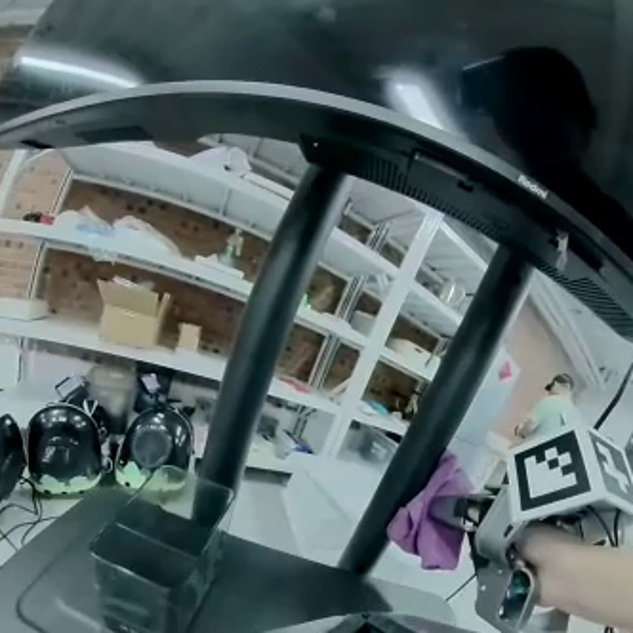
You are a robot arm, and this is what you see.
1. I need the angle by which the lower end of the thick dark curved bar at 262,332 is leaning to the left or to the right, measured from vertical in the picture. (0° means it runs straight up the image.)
To the left by 21°
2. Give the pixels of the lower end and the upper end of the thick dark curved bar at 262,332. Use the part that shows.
215,486 and 337,171
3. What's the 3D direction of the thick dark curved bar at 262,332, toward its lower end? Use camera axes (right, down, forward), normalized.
(-0.39, 0.91, -0.10)
